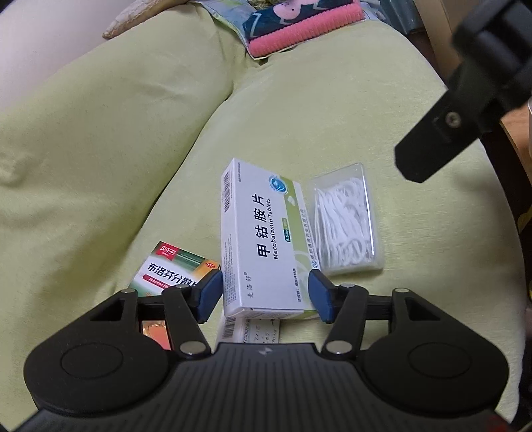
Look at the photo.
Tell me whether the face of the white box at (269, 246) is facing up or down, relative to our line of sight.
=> up
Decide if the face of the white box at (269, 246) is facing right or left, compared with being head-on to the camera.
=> right
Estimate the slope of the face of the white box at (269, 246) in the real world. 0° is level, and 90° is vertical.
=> 68 degrees
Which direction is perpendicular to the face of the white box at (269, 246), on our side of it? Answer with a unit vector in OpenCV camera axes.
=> x=0.56, y=-0.53, z=-0.64
